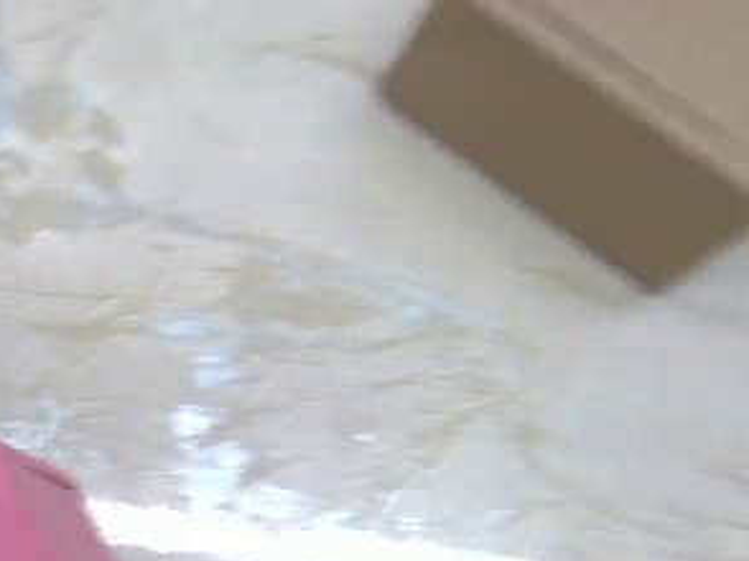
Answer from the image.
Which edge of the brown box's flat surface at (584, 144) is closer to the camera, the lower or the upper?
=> upper
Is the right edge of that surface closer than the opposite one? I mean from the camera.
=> yep
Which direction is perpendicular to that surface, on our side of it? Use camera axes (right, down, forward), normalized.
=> (-0.58, 0.69, -0.43)
